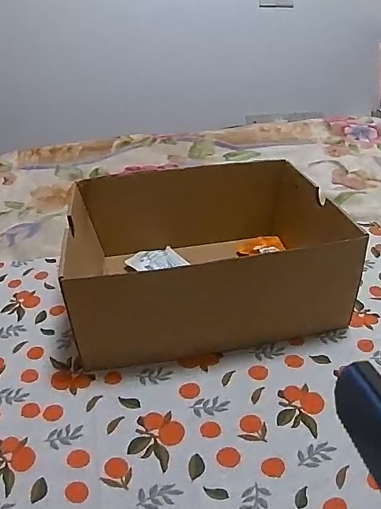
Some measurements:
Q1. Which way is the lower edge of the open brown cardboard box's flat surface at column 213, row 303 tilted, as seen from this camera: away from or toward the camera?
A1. Away

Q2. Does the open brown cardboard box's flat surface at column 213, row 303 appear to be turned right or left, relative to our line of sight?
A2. Right

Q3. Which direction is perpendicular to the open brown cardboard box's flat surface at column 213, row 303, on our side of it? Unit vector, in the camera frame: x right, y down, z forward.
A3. [0.19, 0.55, -0.81]

